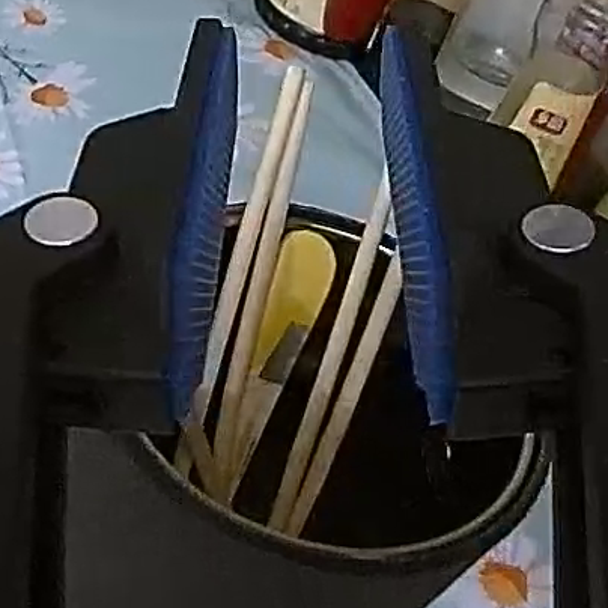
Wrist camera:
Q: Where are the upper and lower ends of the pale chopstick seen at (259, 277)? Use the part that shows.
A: (304, 68) and (213, 483)
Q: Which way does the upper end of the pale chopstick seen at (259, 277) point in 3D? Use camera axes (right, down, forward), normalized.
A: (0.20, -0.94, -0.26)
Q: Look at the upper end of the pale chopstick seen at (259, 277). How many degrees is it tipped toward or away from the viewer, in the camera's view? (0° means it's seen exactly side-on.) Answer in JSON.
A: {"direction": "toward", "degrees": 15}
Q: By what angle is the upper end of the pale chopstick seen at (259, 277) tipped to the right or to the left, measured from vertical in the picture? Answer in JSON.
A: {"direction": "right", "degrees": 12}
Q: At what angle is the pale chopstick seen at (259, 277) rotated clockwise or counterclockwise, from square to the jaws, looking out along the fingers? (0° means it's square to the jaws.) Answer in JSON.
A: {"direction": "CW", "degrees": 13}
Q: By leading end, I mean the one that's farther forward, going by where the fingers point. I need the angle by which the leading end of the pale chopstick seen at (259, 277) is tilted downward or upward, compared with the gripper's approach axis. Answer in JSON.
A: {"direction": "up", "degrees": 60}
